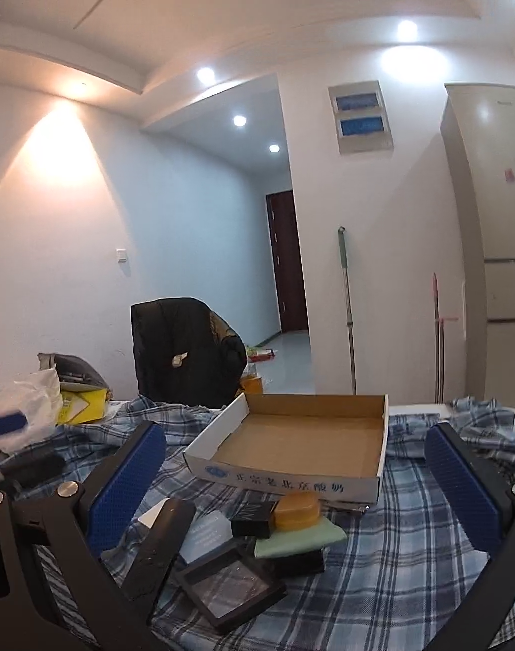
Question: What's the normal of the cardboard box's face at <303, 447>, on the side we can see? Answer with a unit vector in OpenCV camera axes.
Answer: [-0.15, -0.97, -0.21]

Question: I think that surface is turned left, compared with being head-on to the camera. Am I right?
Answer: Yes.

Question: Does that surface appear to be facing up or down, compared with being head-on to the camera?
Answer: Up.

